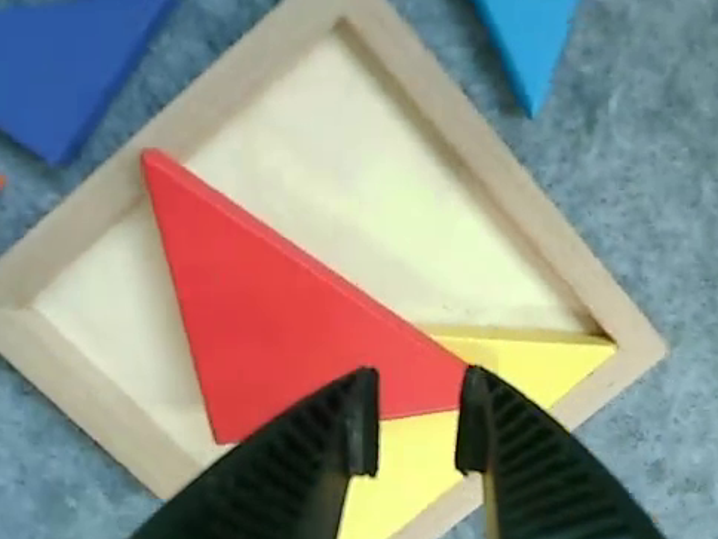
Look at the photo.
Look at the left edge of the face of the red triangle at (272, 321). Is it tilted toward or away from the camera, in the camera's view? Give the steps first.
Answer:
Normal (right, down, forward): x=-0.13, y=0.21, z=-0.97
Result: Away from the camera
